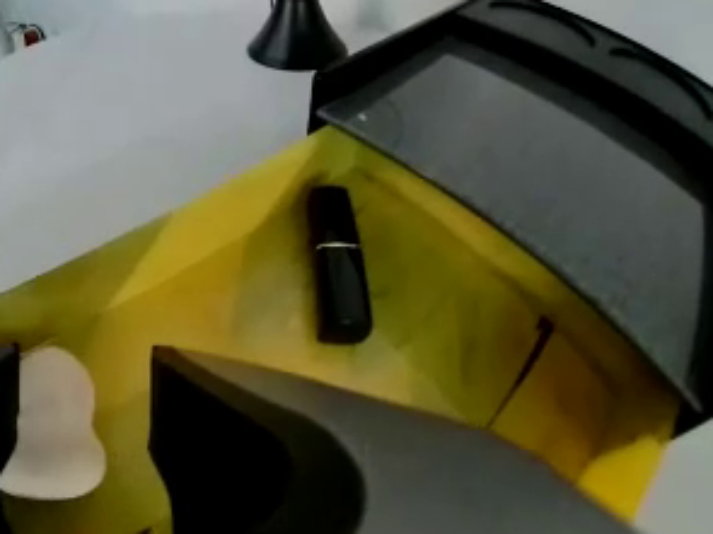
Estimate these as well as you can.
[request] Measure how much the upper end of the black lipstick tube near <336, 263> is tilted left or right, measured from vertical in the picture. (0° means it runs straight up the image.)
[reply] left by 7 deg
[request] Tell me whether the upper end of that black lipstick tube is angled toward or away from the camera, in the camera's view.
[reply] away
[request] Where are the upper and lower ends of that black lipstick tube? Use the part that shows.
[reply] <323, 185> and <343, 345>
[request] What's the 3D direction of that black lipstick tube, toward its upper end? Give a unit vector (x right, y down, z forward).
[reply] [-0.13, -0.86, 0.49]
